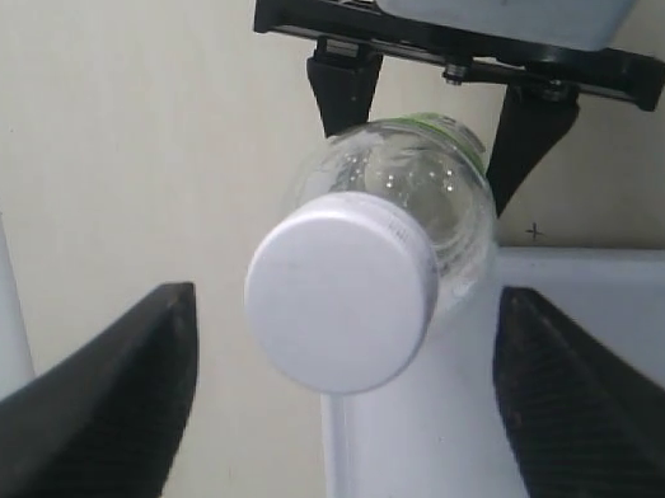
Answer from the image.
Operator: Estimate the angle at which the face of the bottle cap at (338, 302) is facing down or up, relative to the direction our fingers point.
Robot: Up by 17°.
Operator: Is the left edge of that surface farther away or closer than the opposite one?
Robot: Farther away.
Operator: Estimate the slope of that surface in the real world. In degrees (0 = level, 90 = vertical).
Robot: 1°.
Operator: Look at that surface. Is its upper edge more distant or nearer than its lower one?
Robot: Nearer.
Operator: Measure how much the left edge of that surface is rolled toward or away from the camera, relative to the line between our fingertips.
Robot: Away by 21°.
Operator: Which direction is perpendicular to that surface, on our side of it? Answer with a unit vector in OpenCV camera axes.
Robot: x=-0.38, y=0.18, z=-0.91
